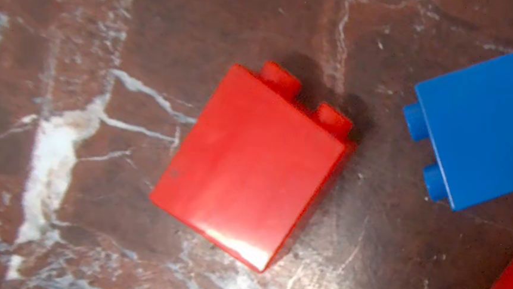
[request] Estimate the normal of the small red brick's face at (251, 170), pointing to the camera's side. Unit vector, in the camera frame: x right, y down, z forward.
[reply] (-0.40, 0.03, -0.92)
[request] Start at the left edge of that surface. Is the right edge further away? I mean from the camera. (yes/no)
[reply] no
